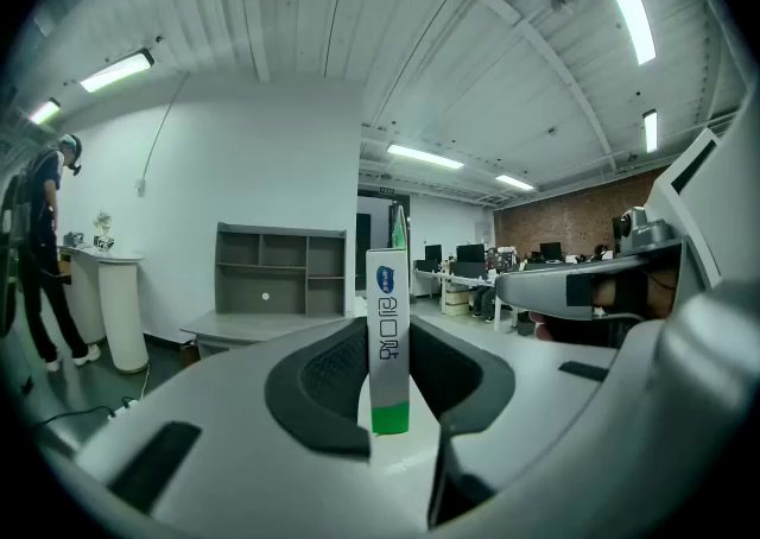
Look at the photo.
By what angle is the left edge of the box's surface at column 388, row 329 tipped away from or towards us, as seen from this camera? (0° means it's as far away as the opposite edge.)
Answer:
0 degrees
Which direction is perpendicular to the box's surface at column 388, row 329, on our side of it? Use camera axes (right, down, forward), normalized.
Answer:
[-0.05, -0.03, -1.00]
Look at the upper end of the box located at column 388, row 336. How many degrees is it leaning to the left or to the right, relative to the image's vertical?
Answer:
2 degrees left
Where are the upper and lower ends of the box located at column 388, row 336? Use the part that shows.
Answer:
column 384, row 250 and column 391, row 433
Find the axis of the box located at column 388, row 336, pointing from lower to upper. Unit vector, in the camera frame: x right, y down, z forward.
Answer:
[-0.03, -1.00, 0.04]
